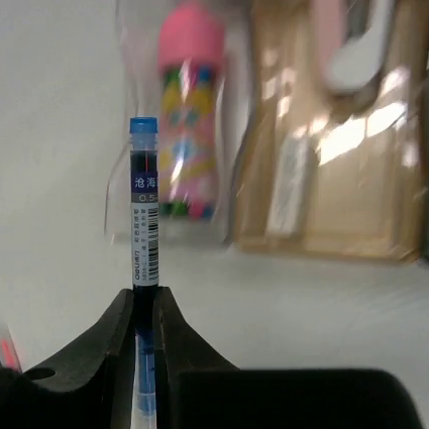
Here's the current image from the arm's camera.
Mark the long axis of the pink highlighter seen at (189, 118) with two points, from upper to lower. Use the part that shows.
(193, 3) and (185, 218)

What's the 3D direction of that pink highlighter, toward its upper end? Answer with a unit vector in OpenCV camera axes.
(0.03, -1.00, 0.07)

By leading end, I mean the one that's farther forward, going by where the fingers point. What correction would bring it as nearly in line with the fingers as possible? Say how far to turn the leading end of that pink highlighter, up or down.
turn it 40° down

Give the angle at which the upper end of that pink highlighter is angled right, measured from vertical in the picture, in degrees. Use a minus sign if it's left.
2

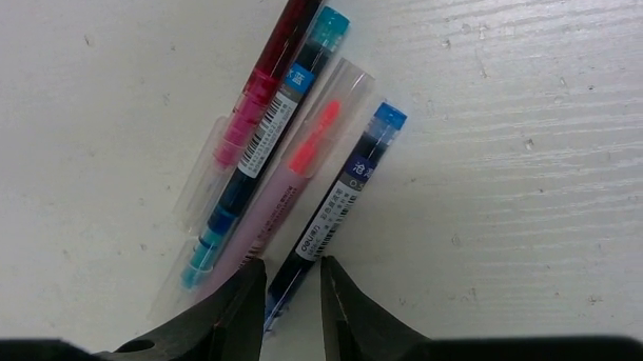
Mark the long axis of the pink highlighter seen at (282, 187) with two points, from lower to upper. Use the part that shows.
(205, 305) and (361, 69)

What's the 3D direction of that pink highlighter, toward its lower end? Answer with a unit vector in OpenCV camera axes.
(-0.55, 0.80, 0.25)

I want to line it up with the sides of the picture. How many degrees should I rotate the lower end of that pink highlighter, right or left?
turn it 33° right

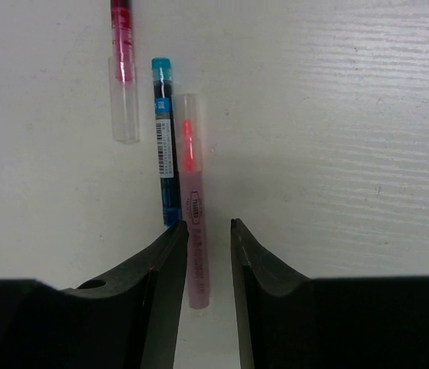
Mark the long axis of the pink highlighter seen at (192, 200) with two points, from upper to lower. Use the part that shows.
(184, 94) and (202, 309)

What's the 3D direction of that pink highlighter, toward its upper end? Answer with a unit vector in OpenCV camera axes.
(-0.07, -0.99, -0.13)

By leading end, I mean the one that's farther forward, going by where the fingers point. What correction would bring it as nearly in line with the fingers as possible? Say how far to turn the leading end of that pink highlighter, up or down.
turn it 48° down

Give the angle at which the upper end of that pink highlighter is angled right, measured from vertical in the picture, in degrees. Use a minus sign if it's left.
-5

